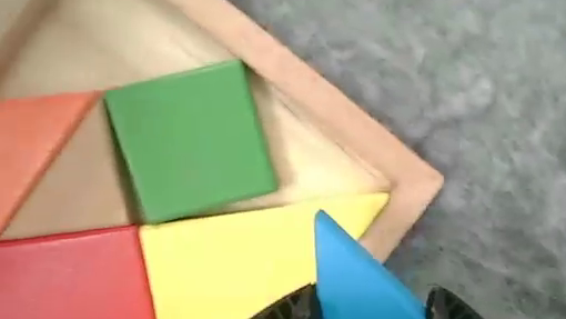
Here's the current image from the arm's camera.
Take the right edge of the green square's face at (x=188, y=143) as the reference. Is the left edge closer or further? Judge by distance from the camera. Further.
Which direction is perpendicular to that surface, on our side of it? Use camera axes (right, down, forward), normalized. x=-0.07, y=0.01, z=-1.00
